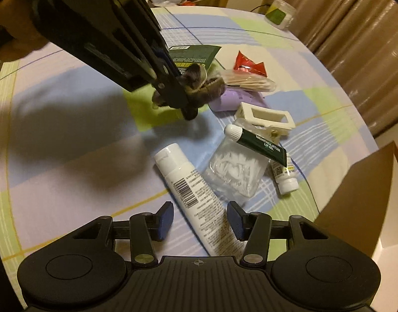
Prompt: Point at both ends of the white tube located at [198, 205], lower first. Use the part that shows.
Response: [233, 261] and [165, 147]

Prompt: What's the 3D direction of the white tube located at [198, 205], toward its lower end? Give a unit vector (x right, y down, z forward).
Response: (0.50, 0.86, -0.04)

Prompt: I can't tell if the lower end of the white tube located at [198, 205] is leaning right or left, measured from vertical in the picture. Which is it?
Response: right

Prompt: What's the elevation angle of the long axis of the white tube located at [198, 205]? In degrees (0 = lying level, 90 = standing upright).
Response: 10 degrees

